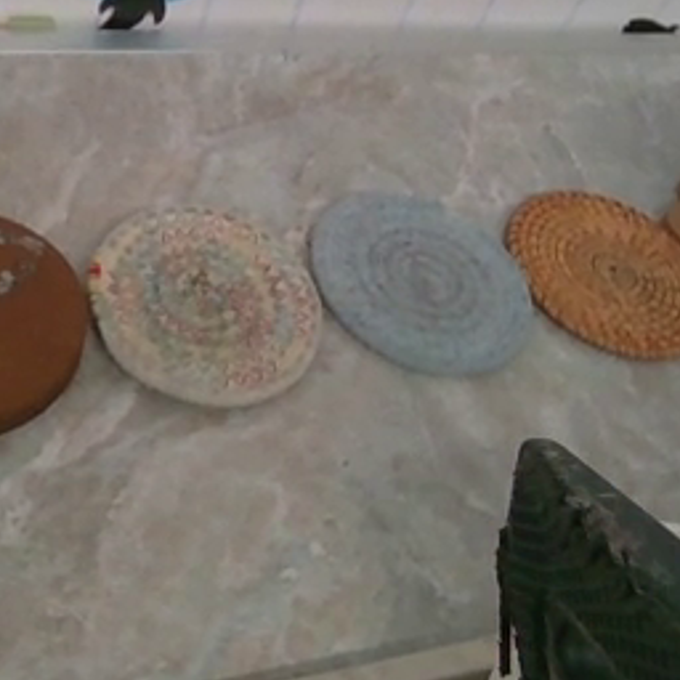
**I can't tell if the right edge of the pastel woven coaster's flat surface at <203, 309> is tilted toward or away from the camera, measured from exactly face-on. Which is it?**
Away.

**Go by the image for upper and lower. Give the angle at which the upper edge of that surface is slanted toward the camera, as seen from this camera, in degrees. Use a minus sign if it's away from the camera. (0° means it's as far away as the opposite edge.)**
-38

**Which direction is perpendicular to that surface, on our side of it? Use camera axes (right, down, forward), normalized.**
[0.31, -0.59, -0.75]

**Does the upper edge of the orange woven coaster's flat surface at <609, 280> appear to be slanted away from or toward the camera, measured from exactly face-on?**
Away.

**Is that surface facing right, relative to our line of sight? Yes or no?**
Yes.

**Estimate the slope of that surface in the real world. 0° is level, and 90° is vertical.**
1 degree.

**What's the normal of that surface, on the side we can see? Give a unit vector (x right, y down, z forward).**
[0.30, -0.59, -0.75]

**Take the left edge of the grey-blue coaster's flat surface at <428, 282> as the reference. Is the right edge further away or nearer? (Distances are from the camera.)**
Further away.

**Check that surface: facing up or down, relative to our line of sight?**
Up.

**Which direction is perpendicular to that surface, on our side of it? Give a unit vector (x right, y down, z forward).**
[0.29, -0.59, -0.76]

